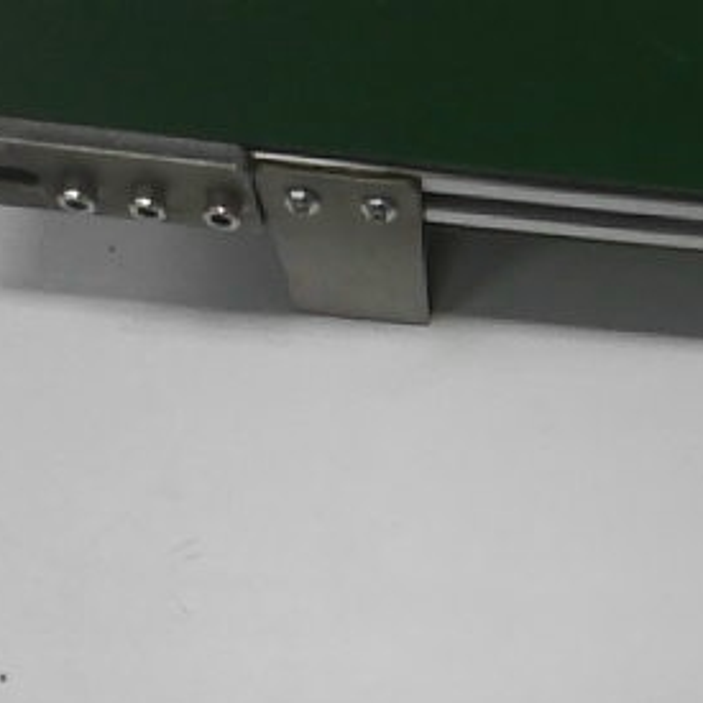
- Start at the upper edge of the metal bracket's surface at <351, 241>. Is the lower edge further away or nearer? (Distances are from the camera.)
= Further away.
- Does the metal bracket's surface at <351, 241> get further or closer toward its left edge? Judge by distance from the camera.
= Further.
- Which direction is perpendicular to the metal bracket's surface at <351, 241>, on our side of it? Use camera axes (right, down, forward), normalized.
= [-0.11, 0.92, -0.38]
